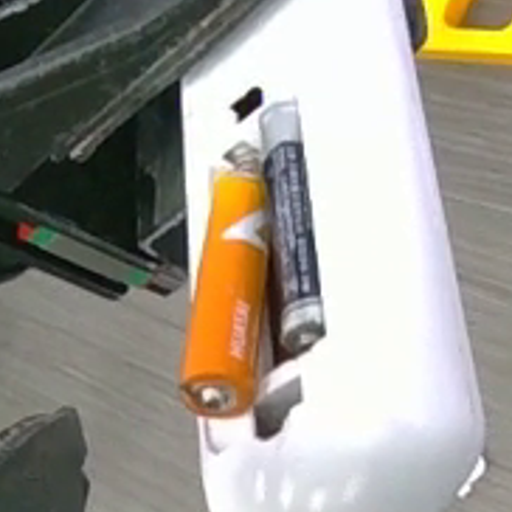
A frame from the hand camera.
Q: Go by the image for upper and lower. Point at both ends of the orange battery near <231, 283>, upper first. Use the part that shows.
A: <245, 147> and <217, 418>
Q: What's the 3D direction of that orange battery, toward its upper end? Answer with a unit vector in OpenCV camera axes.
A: x=0.07, y=-0.80, z=0.60
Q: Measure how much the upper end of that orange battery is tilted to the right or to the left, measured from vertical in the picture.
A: To the right by 6 deg.
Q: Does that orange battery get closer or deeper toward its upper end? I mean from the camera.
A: Deeper.
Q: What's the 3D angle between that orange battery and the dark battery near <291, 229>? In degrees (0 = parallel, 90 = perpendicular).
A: 8 deg.
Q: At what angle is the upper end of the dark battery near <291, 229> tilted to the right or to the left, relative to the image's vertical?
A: To the left by 6 deg.
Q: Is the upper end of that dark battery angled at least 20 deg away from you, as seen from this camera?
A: Yes.
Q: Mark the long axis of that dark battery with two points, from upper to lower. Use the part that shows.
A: <278, 101> and <305, 355>
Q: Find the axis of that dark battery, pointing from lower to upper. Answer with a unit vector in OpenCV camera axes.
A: x=-0.07, y=-0.81, z=0.58
